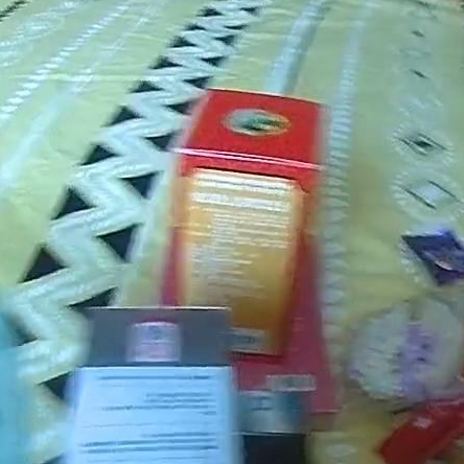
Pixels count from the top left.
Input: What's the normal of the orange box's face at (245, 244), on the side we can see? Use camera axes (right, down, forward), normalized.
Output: (-0.10, 0.57, -0.81)
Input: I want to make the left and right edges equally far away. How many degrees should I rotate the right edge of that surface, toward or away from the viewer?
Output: turn it 6 degrees away from the viewer
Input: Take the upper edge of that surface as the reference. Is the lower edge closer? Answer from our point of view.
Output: no
